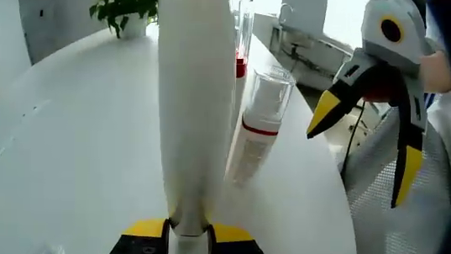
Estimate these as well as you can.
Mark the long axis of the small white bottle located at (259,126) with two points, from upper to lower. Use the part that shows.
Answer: (278,67) and (234,184)
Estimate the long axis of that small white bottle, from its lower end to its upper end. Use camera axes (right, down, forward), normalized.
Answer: x=0.21, y=-0.80, z=-0.56
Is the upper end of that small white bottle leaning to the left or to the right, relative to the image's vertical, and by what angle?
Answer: 20 degrees right
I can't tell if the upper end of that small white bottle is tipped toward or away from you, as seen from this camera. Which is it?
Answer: toward
